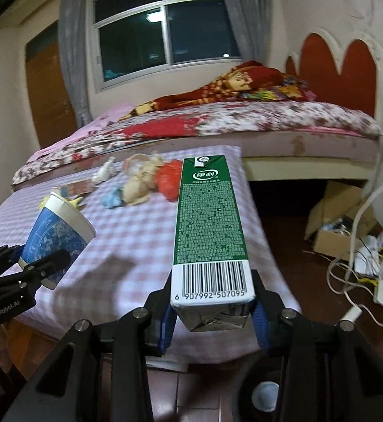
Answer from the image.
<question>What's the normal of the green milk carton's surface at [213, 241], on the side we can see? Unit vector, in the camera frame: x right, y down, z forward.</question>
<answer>(-0.15, -0.73, -0.66)</answer>
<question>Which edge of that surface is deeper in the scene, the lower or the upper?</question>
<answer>upper</answer>
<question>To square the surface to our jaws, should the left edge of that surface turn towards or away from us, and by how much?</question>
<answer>turn it 5 degrees towards us</answer>
